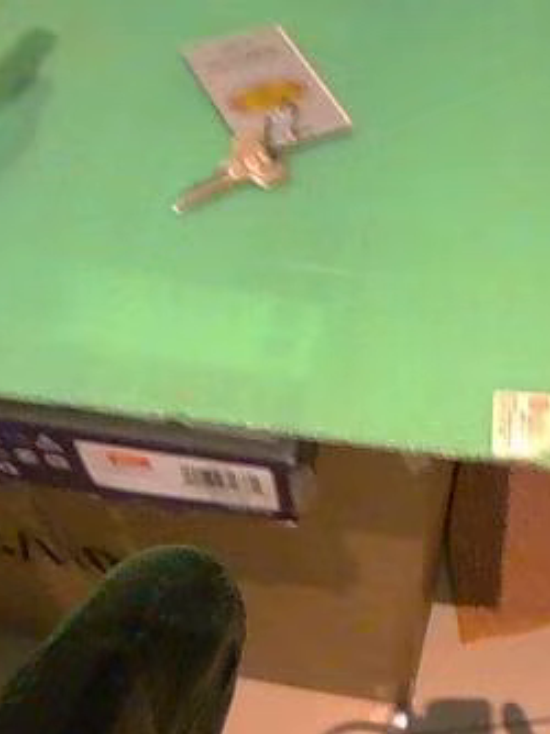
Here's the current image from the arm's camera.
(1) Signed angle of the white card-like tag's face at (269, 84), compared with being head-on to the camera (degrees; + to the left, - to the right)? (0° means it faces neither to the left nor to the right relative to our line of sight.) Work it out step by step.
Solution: Normal (right, down, forward): (-0.09, -0.61, -0.79)
Result: 7
